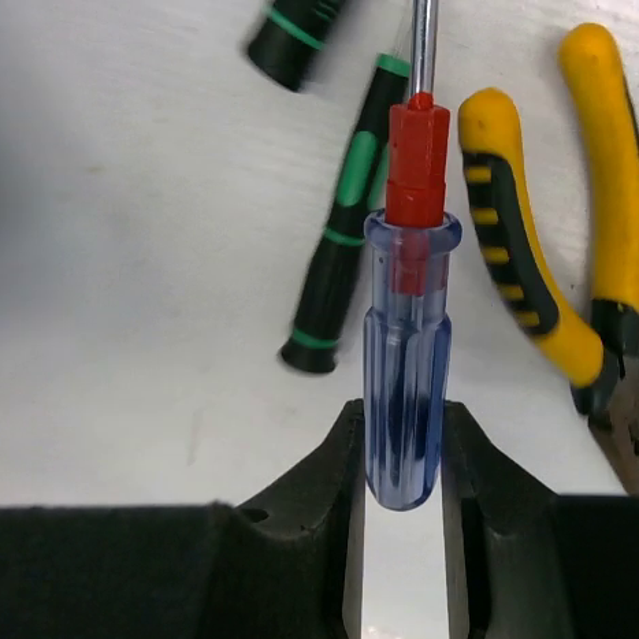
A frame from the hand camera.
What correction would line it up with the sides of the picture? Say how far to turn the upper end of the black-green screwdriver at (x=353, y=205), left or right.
turn it left by 16 degrees
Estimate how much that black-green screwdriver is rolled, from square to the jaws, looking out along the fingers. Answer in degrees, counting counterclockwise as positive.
-20
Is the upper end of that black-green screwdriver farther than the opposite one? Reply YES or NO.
NO
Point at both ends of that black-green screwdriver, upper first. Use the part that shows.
(x=407, y=19) and (x=306, y=372)
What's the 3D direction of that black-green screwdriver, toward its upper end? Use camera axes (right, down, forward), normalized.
[0.24, -0.85, -0.46]
